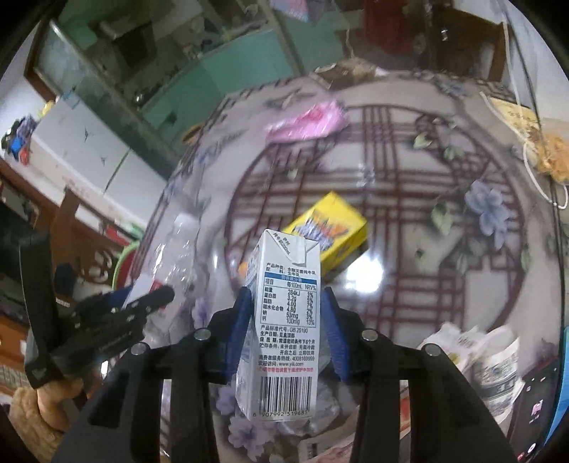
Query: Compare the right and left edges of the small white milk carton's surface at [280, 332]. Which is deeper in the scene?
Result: the right edge
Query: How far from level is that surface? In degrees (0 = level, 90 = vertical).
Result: 40°
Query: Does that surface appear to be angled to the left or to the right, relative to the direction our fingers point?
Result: right
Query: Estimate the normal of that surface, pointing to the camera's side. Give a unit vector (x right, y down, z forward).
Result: (0.33, -0.45, -0.83)
